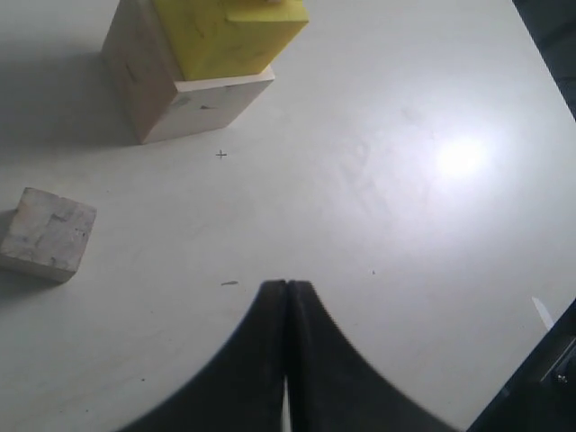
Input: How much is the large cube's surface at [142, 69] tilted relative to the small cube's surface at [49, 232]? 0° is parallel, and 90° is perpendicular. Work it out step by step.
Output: Normal (right, down, forward): [-0.73, 0.30, -0.62]
Other normal: [0.54, -0.28, -0.79]
Result: 89 deg
